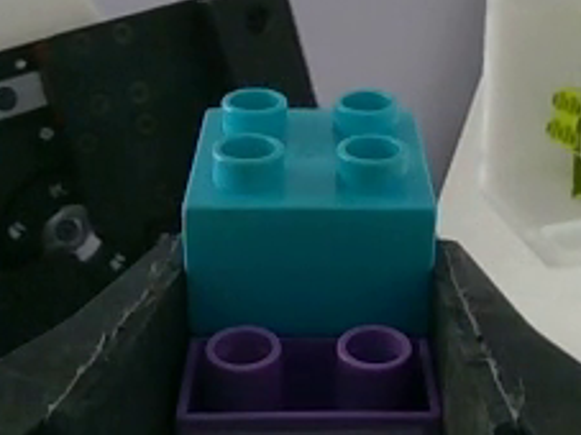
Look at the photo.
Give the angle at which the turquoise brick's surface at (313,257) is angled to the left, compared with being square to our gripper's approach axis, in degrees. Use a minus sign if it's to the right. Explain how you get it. Normal (right, down, forward): [-0.02, 0.47, -0.88]
Fingers: [0.04, -0.82, 0.57]
Result: -3
